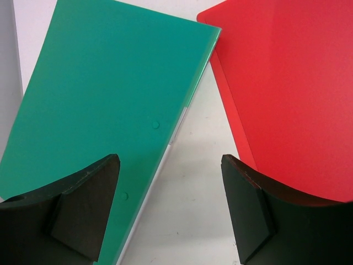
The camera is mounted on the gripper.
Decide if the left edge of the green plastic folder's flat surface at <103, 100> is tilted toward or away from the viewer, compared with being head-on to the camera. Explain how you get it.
Normal (right, down, forward): (-0.32, -0.06, -0.95)
Result: Away from the viewer.
